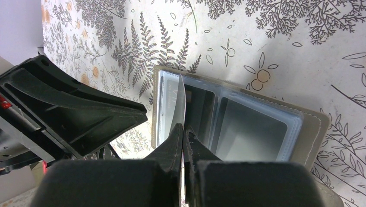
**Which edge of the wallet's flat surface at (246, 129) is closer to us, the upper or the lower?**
the upper edge

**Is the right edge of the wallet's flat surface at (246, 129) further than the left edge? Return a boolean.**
false

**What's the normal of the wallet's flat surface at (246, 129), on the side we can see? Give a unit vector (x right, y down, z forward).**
[-0.72, 0.19, -0.67]

